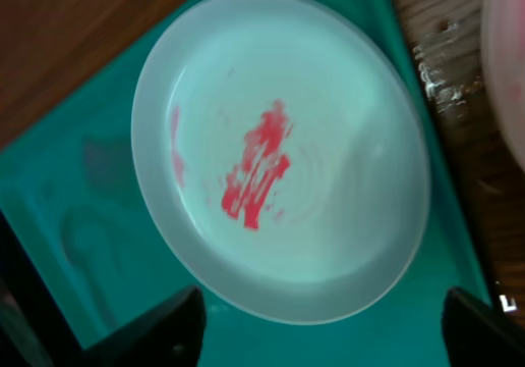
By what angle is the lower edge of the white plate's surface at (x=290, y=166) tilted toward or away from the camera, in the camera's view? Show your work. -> Normal (right, down, forward): x=-0.53, y=0.29, z=-0.80
Result: Away by 16 deg
